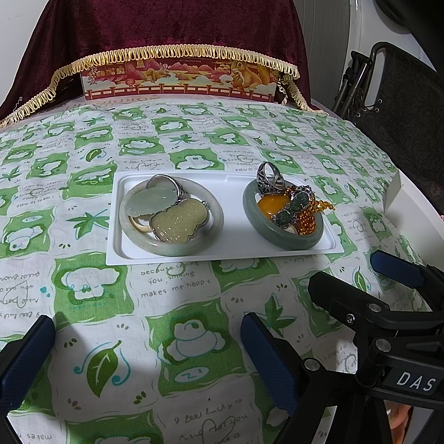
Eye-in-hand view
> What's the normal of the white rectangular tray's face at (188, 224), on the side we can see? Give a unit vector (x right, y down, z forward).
[0.37, -0.55, -0.75]
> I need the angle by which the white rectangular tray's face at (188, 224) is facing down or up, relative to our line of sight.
Up by 34 degrees.
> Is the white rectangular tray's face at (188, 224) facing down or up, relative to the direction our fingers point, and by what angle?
Up by 41 degrees.
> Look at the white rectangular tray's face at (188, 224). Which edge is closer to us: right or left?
Left.
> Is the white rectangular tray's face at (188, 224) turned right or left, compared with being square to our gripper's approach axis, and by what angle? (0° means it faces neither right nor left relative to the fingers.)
Right by 7 degrees.
